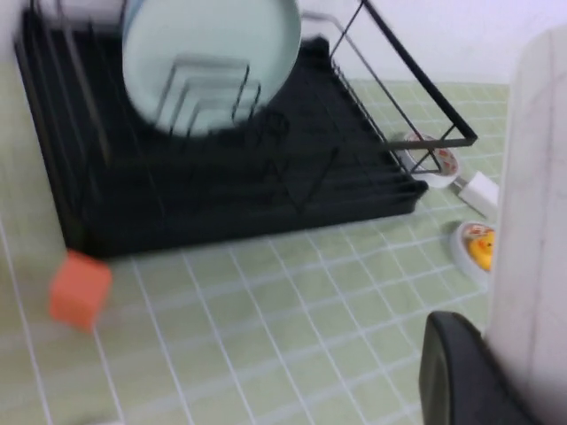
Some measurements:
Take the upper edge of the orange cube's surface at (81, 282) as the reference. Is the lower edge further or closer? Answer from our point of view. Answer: closer
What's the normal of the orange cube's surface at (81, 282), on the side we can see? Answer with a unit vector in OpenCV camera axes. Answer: x=0.38, y=-0.60, z=-0.70
